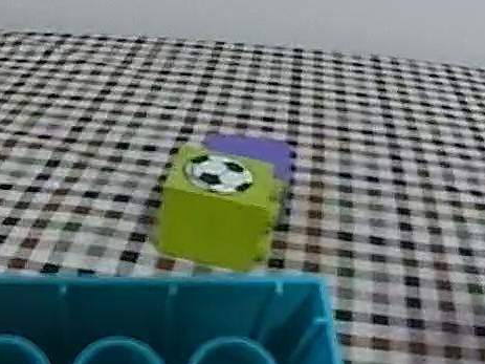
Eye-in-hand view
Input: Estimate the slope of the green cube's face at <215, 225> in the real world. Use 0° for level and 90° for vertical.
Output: 87 degrees
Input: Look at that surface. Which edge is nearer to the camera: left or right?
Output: the right edge
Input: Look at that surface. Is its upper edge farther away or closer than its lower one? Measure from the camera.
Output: closer
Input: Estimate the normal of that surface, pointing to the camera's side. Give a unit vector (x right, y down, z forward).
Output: [-0.17, 0.47, -0.87]
